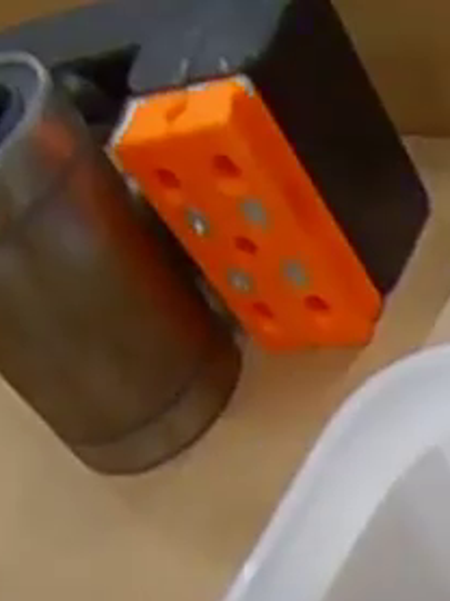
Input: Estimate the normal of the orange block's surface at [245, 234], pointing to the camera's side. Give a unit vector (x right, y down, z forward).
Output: [-0.30, 0.67, -0.68]
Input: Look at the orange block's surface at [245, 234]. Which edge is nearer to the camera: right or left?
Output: right
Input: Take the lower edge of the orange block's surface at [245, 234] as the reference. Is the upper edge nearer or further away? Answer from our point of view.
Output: nearer
